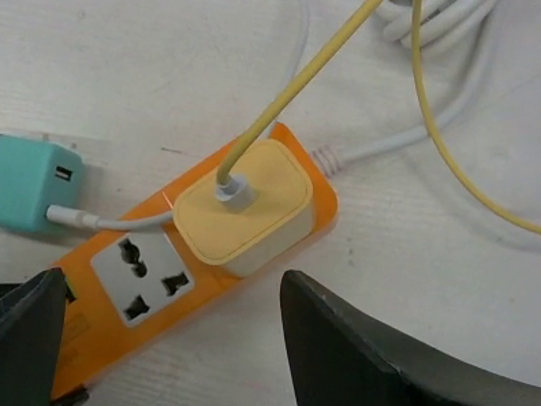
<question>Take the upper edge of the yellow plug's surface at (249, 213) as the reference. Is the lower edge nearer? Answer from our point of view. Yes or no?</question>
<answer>Yes</answer>
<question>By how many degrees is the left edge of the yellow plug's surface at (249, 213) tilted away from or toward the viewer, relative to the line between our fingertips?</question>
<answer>Away by 12°</answer>
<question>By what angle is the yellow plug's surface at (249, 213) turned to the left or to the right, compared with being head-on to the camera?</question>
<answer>Left by 5°</answer>
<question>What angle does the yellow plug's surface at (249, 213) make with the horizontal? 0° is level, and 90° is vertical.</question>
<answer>9°</answer>
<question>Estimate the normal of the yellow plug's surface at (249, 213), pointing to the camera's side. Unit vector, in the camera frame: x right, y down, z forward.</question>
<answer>(-0.05, -0.19, -0.98)</answer>
